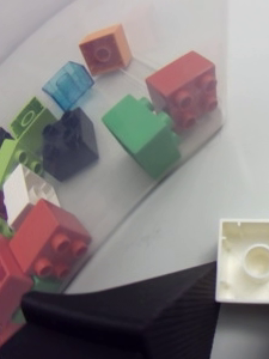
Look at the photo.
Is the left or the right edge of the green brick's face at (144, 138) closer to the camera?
The left edge

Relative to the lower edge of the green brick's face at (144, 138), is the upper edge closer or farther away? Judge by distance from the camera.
Closer

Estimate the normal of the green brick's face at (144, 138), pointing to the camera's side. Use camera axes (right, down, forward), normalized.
x=0.54, y=0.58, z=-0.60

